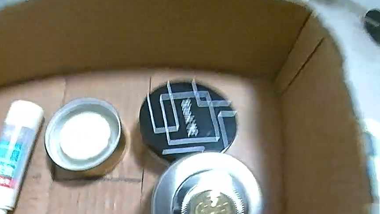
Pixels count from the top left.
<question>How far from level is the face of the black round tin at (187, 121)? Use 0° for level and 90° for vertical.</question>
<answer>3°</answer>
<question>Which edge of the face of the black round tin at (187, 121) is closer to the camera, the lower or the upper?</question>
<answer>the lower edge</answer>
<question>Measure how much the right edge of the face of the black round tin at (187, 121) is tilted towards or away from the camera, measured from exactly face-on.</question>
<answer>3° away from the camera</answer>
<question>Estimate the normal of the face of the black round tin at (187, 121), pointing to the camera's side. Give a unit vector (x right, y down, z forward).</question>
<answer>[0.05, -0.55, -0.83]</answer>
